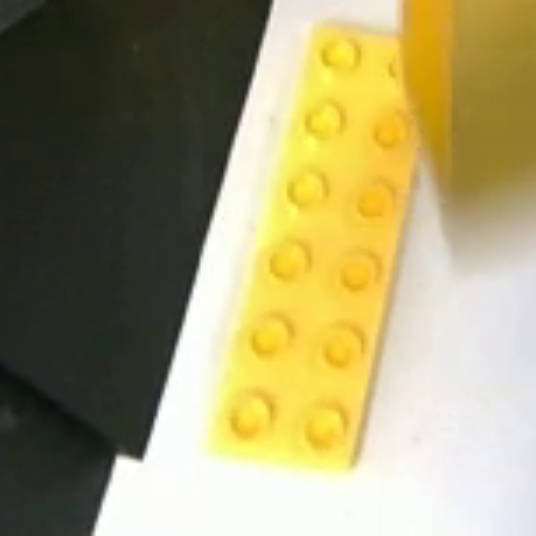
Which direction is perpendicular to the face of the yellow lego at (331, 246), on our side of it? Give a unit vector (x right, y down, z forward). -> [-0.06, -0.09, -0.99]
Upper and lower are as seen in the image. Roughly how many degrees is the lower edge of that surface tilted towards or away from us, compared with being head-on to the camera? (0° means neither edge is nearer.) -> towards us by 6°
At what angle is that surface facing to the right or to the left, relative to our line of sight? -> to the left by 1°
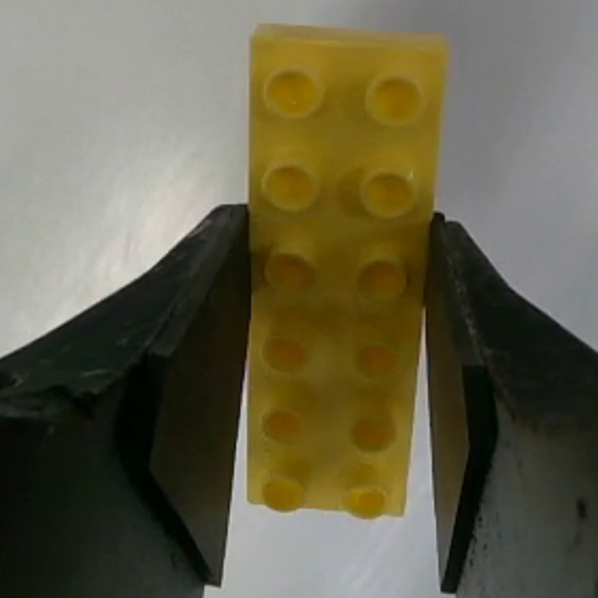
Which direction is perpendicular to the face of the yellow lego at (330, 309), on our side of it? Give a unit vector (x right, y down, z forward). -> [-0.06, 0.43, -0.90]
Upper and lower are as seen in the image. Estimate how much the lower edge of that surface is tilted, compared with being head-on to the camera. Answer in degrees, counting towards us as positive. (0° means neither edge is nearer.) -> -26
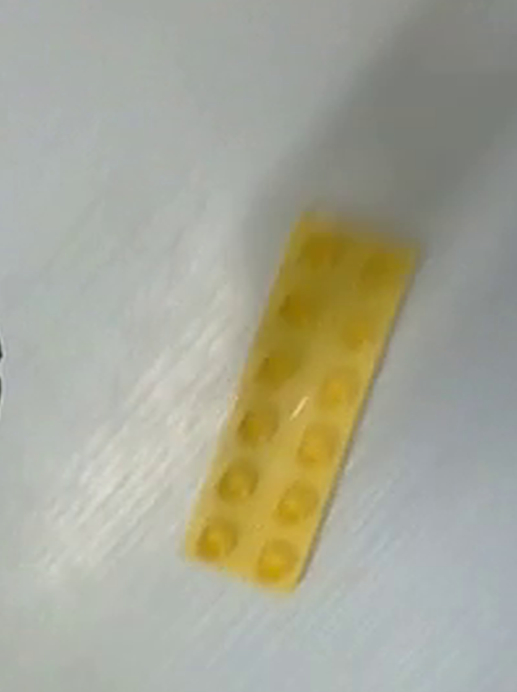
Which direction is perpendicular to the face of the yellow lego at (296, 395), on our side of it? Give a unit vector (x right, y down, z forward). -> [-0.20, 0.16, -0.97]
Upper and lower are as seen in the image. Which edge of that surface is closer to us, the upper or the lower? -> the upper edge
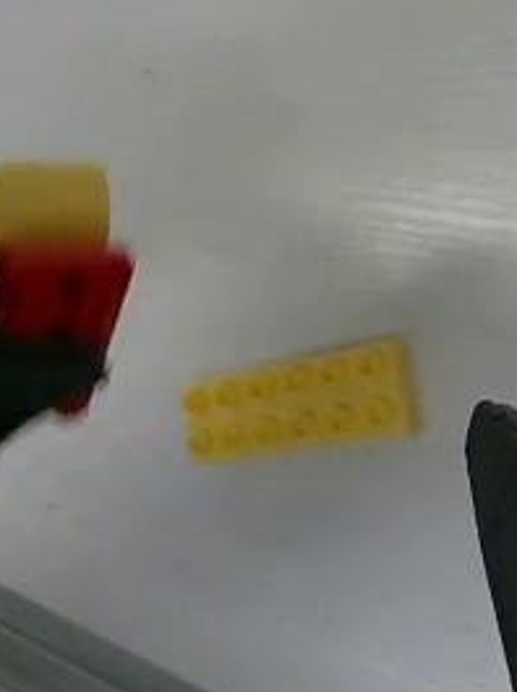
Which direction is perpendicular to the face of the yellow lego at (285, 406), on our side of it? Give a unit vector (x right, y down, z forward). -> [-0.61, -0.02, -0.79]
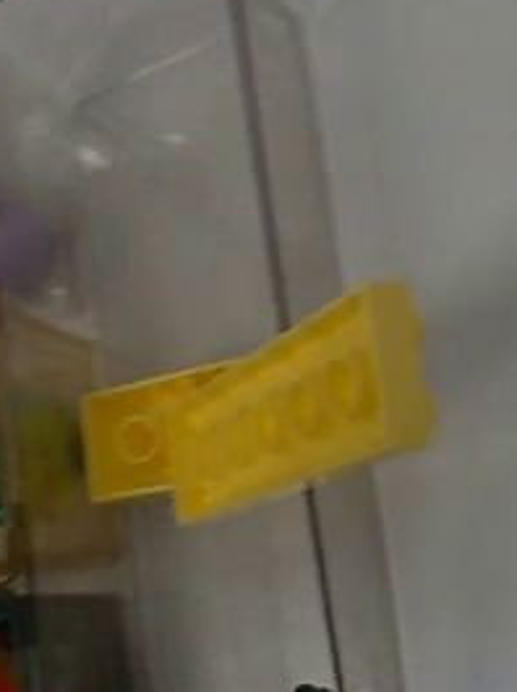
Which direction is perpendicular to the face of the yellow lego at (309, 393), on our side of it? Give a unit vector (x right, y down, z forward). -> [-0.89, -0.04, -0.45]
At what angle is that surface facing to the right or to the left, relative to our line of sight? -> to the left by 60°
